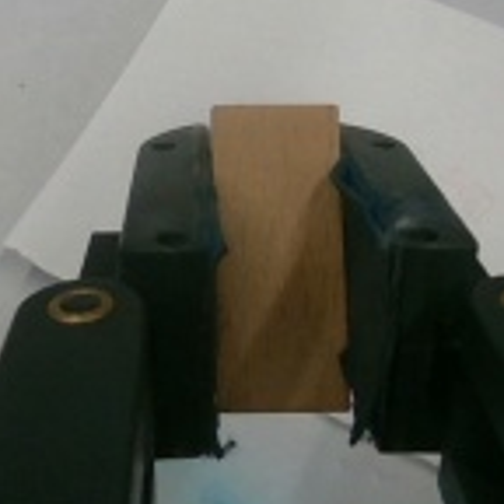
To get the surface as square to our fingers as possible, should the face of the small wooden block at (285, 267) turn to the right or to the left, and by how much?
turn it 1° to the left
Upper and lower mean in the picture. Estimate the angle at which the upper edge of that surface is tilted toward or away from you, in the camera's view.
1° toward me
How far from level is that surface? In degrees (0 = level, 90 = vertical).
17°
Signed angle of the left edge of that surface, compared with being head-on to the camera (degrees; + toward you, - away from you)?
5
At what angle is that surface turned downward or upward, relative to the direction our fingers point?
18° upward
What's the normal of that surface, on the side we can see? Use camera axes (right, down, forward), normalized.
[0.05, 0.00, -1.00]
